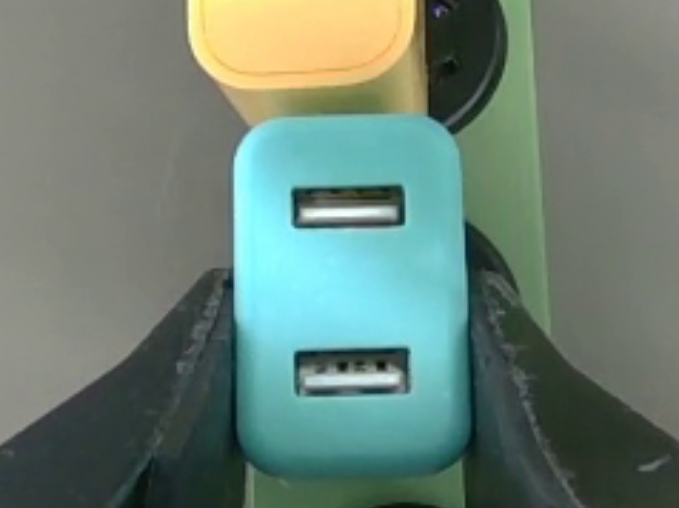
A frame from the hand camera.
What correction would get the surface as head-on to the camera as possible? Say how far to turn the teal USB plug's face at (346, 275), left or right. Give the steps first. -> Normal (right, down, forward): x=-0.03, y=-0.15, z=-0.99
Result: Turn it 1 deg right.
